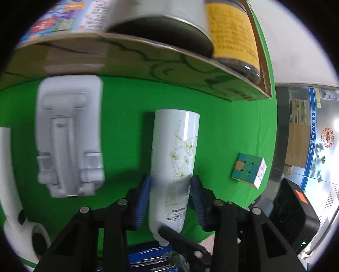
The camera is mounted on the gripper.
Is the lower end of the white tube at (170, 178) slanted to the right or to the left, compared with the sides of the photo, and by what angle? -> 6° to the left.
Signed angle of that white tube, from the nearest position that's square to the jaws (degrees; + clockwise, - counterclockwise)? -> 5
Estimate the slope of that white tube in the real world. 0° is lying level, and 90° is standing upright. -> 0°.
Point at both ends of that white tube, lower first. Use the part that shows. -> (163, 245) and (177, 109)
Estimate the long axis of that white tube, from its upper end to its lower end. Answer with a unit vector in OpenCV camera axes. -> [-0.09, 0.99, 0.06]
